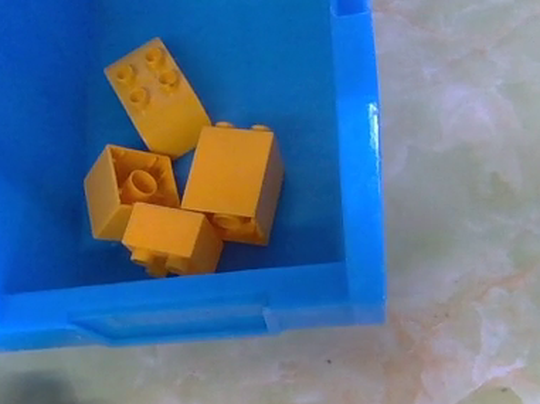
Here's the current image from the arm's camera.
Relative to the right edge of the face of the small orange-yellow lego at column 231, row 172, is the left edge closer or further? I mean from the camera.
further
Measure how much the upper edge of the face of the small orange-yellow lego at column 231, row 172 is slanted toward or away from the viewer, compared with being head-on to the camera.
away from the viewer by 29°
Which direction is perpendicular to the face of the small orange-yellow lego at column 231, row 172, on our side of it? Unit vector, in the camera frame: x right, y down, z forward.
[-0.16, -0.43, -0.89]
